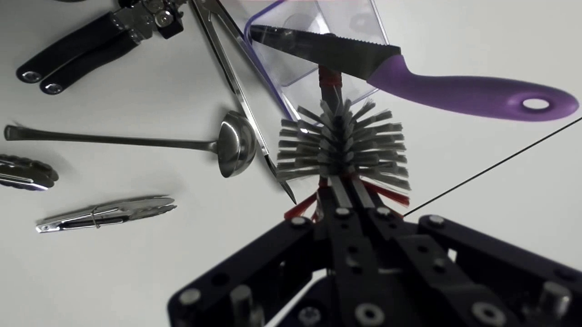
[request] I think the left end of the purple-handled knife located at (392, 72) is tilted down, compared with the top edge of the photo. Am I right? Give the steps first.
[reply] Ends: left (250, 27); right (566, 126)
Result: No
